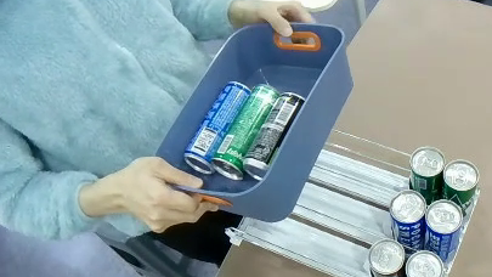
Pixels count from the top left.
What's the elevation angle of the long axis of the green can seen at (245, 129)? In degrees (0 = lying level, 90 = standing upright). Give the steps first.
Ends: upper (269, 86); lower (221, 173)
Axis, lower to upper (right, down, forward): (0.45, -0.85, 0.28)
Up: (-0.34, -0.56, -0.76)
Result: 6 degrees.
